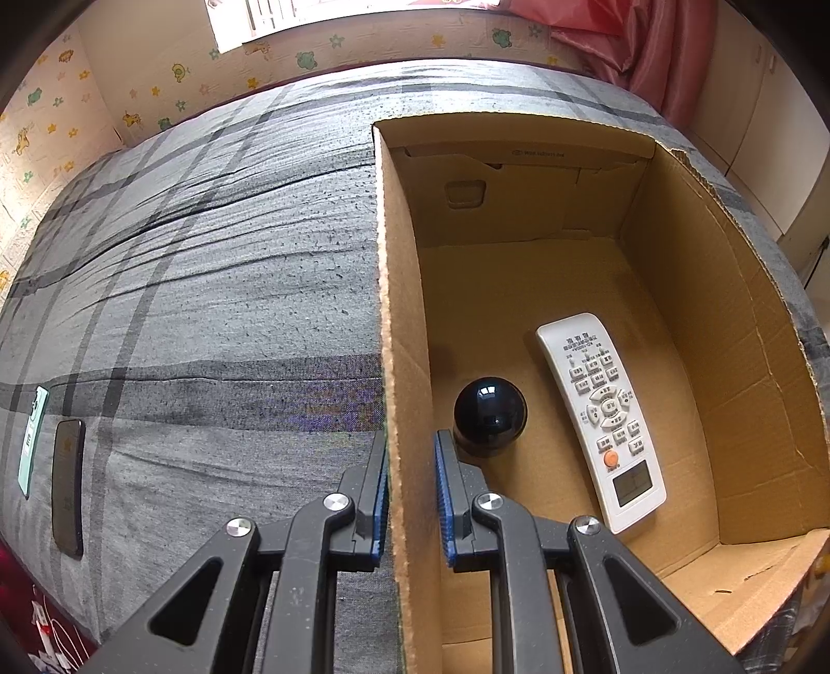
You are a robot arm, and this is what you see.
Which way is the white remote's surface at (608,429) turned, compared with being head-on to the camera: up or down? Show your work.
Normal (right, down, forward): [-0.05, -0.41, -0.91]
Result: Up
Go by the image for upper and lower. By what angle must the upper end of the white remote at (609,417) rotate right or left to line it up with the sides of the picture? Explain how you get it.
Ends: upper (563,314); lower (641,523)
Result: Turn it right by 21°
